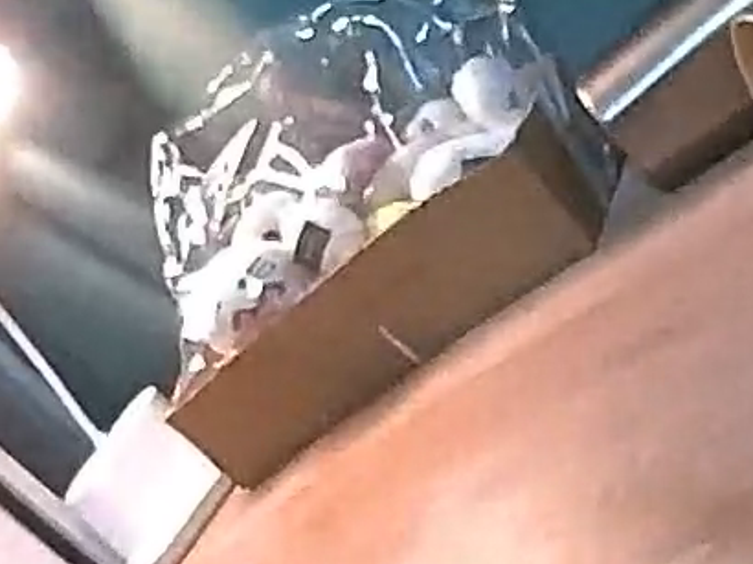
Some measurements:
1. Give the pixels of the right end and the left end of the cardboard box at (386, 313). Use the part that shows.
(588, 179) and (197, 463)
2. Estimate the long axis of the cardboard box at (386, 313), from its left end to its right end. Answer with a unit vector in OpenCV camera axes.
(0.70, -0.50, -0.51)
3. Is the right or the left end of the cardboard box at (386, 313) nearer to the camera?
The right end.
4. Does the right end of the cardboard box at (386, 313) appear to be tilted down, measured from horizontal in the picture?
No.
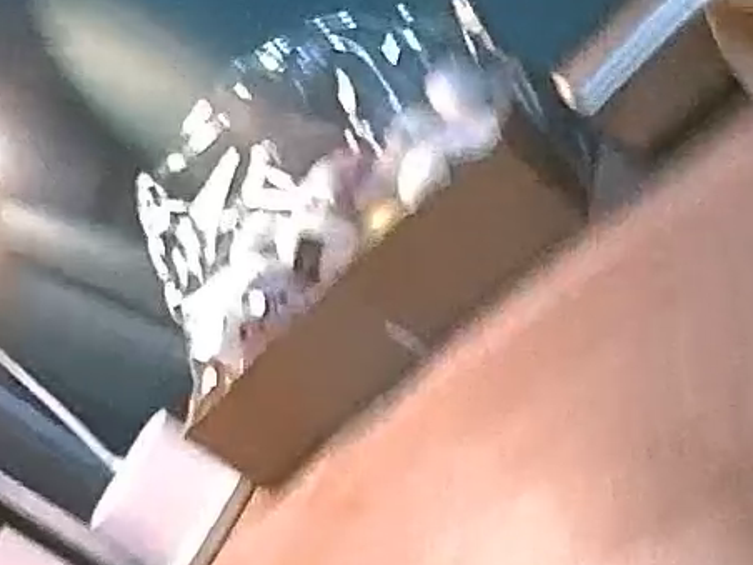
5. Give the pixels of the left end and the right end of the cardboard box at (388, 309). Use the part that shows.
(220, 469) and (570, 164)
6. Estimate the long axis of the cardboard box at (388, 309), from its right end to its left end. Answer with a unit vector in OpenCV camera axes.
(-0.66, 0.59, 0.46)
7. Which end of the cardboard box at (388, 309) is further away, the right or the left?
The left end.
